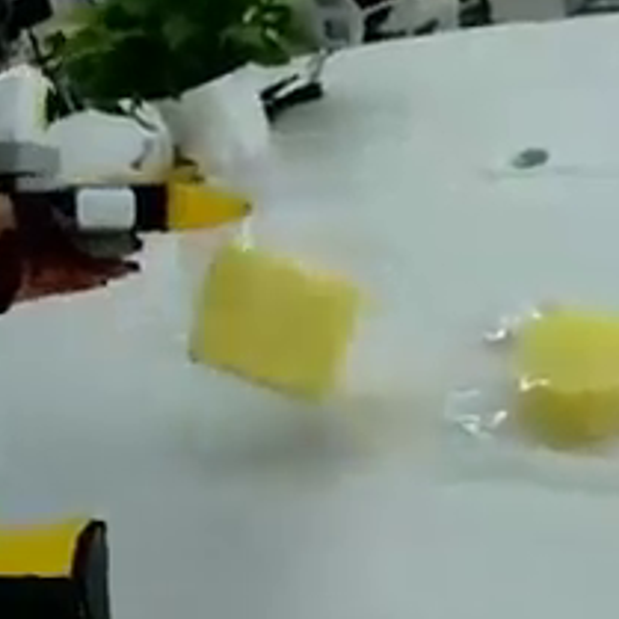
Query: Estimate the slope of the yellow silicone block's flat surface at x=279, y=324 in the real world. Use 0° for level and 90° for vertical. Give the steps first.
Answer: Normal (right, down, forward): x=0.03, y=0.18, z=-0.98
Up: x=-0.34, y=-0.77, z=-0.54
Result: 67°.
